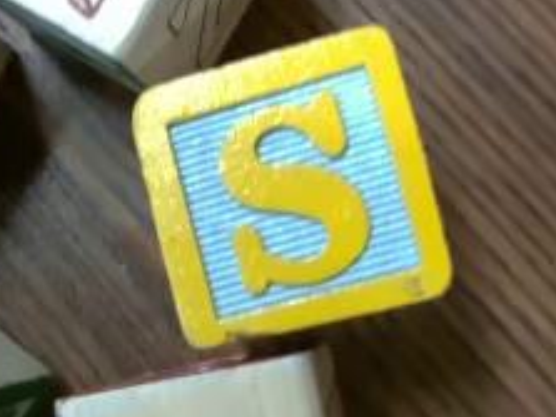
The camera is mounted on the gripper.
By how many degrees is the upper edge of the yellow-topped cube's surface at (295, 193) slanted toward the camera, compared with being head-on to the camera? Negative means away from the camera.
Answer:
-7
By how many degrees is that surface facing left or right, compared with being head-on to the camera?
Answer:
6° left.
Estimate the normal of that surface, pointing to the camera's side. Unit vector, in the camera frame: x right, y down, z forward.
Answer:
x=-0.12, y=-0.10, z=-0.99
